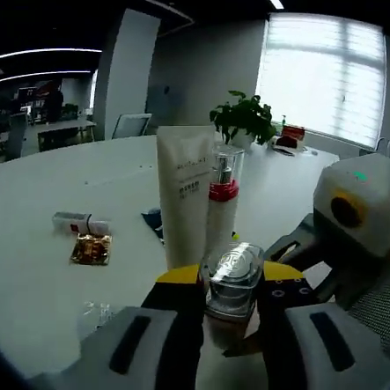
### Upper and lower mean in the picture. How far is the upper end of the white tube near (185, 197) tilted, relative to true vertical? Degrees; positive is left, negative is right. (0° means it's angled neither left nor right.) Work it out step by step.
Ends: upper (187, 125); lower (188, 268)
Axis, lower to upper (right, down, forward): (0.02, -0.92, -0.39)
Up: (0.07, -0.89, -0.44)
Result: 2

